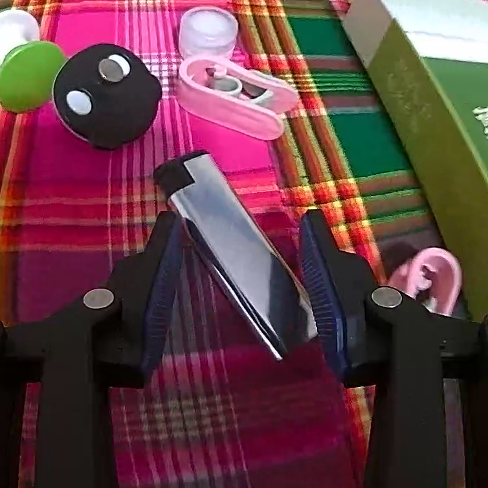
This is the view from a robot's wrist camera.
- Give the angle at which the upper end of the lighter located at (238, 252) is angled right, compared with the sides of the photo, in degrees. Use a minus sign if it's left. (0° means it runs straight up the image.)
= -34
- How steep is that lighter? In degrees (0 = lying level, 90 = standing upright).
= 2 deg.
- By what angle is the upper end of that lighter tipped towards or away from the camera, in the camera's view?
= Away by 11 deg.
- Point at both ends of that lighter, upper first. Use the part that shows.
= (176, 156) and (303, 345)
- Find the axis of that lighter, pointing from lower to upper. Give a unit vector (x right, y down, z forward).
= x=-0.55, y=-0.82, z=0.18
